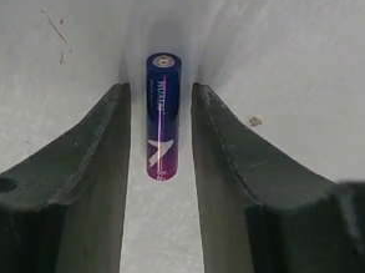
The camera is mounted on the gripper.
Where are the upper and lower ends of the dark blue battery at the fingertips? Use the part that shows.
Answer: (164, 52) and (160, 179)
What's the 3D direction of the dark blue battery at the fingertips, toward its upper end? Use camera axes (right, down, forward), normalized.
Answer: [0.05, -0.86, -0.51]
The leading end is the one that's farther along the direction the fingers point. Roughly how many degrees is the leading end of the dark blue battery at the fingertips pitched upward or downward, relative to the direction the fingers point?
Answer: up by 59°
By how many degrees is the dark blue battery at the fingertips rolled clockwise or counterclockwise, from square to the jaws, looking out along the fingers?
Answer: CW by 3°
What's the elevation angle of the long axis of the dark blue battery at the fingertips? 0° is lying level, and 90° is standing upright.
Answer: 9°
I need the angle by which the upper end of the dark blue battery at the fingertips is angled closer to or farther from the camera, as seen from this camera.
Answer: closer by 29°
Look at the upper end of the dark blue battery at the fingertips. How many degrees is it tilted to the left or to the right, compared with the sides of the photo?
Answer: right by 2°
